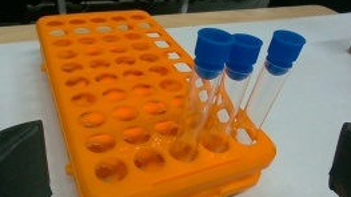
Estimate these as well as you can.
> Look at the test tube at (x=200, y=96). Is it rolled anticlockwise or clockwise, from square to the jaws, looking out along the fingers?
Clockwise.
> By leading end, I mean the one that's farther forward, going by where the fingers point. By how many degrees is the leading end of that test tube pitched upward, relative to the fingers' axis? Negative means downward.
-61
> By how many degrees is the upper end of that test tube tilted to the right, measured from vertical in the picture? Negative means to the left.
17
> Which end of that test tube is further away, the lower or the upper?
Lower.
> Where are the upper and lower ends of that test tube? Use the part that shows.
(x=220, y=29) and (x=181, y=160)
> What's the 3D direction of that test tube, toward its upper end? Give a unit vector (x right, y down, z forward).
(0.16, -0.73, -0.66)
